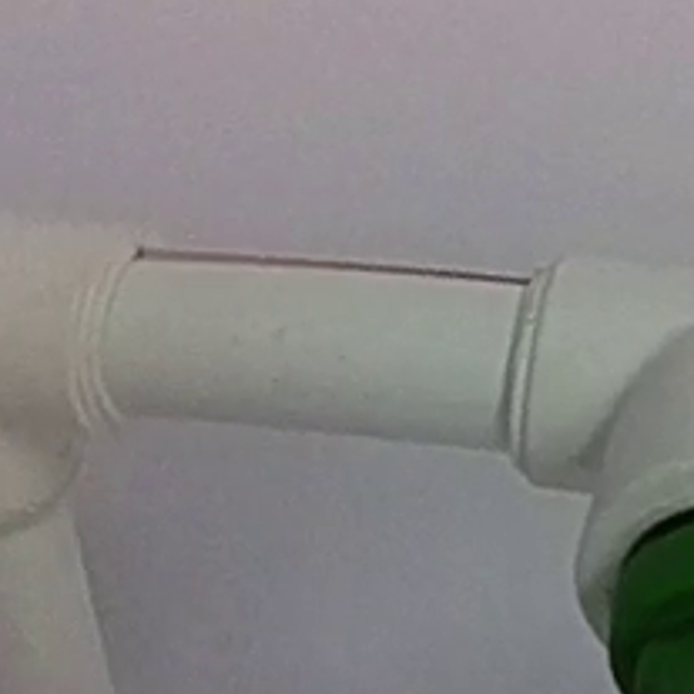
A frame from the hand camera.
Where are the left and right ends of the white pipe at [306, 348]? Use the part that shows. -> [99, 328] and [513, 373]
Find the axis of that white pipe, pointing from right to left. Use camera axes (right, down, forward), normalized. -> [-0.94, -0.12, 0.32]
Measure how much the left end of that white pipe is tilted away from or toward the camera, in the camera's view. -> Away by 22 deg
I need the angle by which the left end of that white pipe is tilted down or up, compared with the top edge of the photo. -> Up by 6 deg
